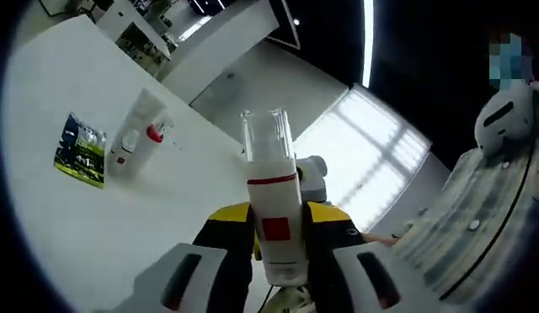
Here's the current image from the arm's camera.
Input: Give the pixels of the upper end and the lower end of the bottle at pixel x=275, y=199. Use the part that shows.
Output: x=264, y=109 and x=288, y=287
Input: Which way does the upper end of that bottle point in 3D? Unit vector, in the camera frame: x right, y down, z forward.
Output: [-0.12, -0.99, -0.12]
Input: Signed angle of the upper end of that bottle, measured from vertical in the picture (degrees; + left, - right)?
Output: 8
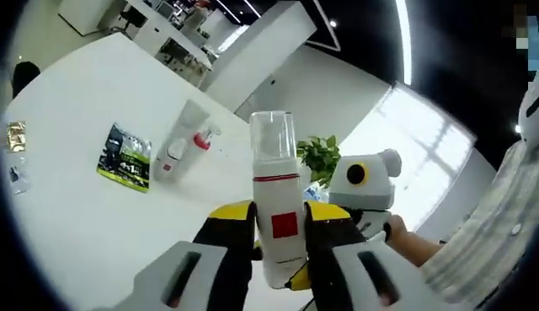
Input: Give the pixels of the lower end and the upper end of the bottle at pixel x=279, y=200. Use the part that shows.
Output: x=285, y=287 and x=274, y=111
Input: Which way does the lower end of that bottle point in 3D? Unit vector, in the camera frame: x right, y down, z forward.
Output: [0.06, 1.00, 0.04]
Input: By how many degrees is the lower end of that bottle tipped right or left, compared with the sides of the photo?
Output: 4° right
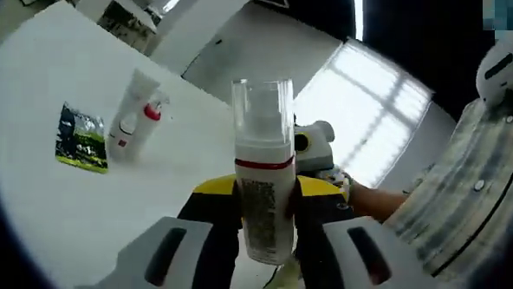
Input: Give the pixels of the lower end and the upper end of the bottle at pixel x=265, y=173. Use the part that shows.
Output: x=269, y=264 and x=262, y=79
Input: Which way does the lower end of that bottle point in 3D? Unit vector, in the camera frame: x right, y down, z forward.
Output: [0.04, 0.96, 0.29]
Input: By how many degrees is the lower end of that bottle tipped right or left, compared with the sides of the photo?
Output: 2° right
